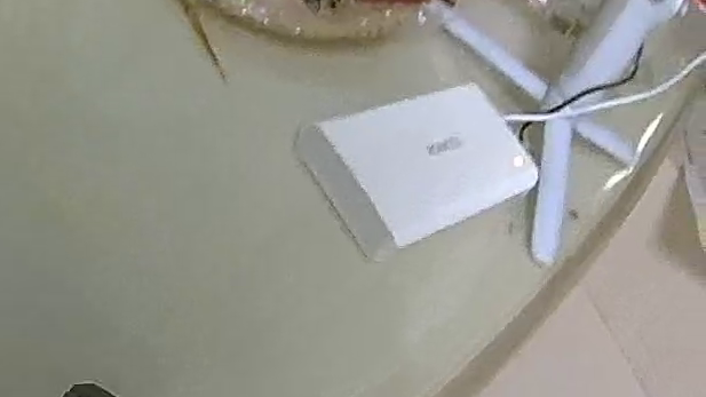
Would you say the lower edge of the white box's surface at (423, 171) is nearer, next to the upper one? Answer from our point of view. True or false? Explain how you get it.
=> Normal (right, down, forward): x=0.52, y=-0.58, z=-0.63
Result: true
